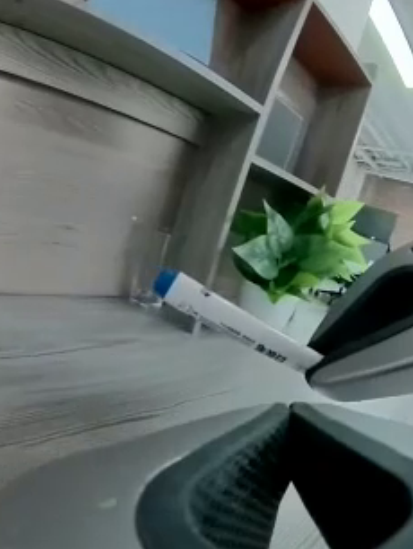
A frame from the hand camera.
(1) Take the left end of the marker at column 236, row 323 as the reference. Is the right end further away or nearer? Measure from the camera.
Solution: Further away
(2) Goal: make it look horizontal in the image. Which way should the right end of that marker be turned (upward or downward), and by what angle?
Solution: Turn it 29 degrees up
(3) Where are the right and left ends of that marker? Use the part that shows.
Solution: column 317, row 366 and column 157, row 277
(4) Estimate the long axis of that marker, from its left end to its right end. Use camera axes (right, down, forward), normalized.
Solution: x=0.85, y=0.52, z=0.09
